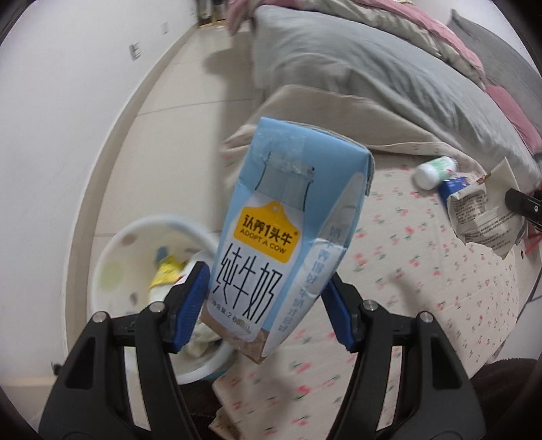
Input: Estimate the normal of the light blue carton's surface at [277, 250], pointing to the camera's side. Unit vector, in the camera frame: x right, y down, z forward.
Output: [-0.36, 0.03, -0.93]
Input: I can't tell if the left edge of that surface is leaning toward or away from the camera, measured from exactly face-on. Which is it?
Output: away from the camera
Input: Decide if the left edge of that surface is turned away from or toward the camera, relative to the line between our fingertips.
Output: away from the camera
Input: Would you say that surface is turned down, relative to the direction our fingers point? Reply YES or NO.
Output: NO
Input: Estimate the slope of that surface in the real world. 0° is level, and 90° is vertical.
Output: 36°
